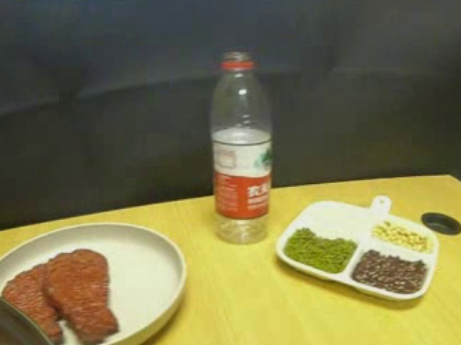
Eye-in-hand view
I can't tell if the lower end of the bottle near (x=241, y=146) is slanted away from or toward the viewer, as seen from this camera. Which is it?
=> away
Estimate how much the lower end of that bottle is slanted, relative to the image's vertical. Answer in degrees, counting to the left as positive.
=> -2
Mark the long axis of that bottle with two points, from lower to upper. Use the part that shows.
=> (x=242, y=242) and (x=235, y=51)
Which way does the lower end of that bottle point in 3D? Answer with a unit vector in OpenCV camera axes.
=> [0.01, 0.98, 0.21]
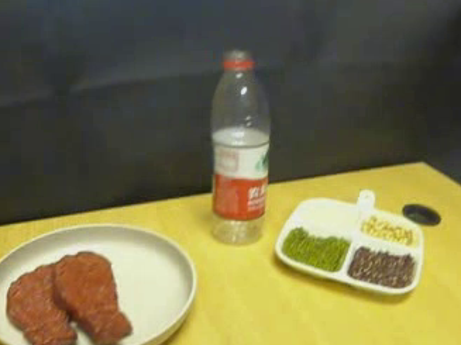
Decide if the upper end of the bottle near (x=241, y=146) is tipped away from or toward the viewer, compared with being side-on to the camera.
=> toward
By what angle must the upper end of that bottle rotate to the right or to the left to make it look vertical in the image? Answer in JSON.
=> {"turn": "left", "degrees": 1}
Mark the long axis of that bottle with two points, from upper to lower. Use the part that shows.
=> (x=239, y=51) and (x=235, y=242)
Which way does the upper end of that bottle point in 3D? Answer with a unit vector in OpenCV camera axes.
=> [0.05, -0.97, -0.25]
